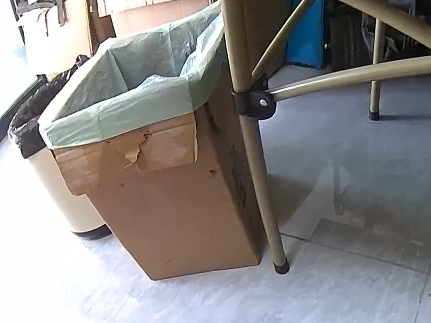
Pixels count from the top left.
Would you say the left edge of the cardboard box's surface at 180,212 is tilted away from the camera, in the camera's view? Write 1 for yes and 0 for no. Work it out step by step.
Normal (right, down, forward): [-0.10, 0.67, -0.74]
Result: 1
